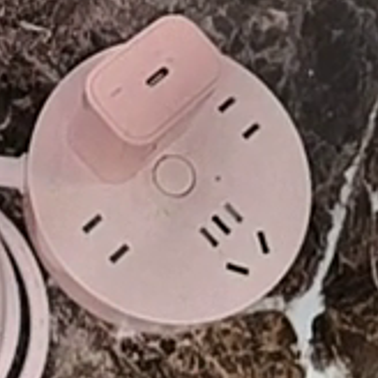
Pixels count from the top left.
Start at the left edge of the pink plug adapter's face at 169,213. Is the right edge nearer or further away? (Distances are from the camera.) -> further away
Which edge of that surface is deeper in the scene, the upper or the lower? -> upper
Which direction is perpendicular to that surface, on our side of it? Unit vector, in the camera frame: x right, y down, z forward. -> [0.26, -0.27, -0.93]
